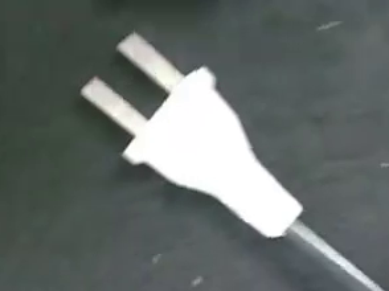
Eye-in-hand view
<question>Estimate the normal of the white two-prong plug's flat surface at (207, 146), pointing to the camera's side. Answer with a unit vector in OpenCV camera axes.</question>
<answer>(0.06, 0.08, -0.99)</answer>
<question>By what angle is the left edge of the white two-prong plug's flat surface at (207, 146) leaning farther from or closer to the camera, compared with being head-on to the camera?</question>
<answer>closer by 5°</answer>
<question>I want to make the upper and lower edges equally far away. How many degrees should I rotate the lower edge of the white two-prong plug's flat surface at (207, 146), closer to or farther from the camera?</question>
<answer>turn it closer to the camera by 5°</answer>
